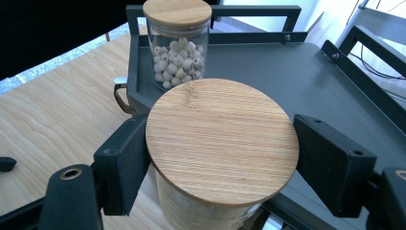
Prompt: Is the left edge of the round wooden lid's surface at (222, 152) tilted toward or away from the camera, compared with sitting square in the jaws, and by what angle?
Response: 3 degrees toward the camera

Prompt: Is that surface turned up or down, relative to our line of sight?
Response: up

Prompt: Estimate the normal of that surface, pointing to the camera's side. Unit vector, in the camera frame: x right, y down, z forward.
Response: (0.06, -0.64, -0.77)

